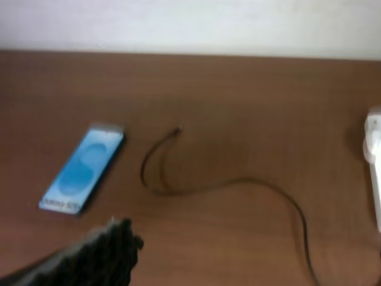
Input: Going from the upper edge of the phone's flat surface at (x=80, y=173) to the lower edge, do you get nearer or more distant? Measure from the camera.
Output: nearer
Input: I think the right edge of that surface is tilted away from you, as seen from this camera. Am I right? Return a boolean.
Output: false
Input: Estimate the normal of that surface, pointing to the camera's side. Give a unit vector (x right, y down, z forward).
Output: [-0.24, -0.57, -0.79]
